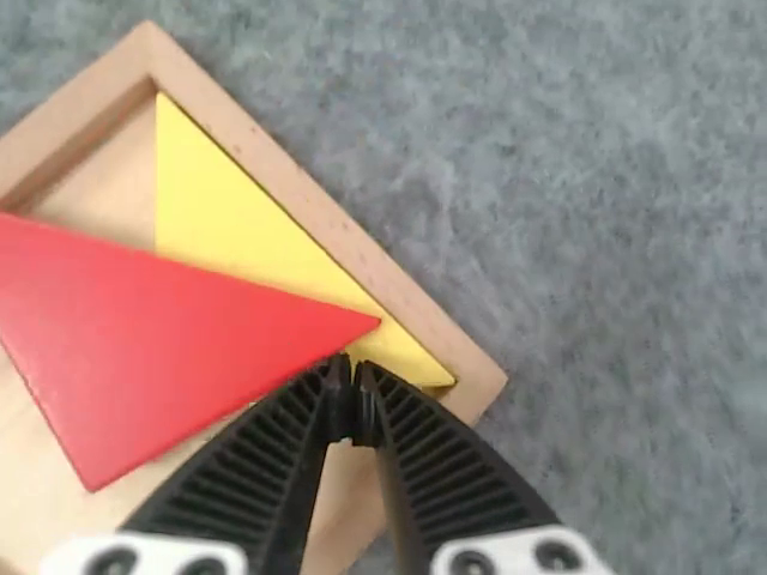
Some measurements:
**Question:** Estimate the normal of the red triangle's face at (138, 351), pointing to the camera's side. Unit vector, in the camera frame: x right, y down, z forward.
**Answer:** x=0.20, y=-0.12, z=-0.97

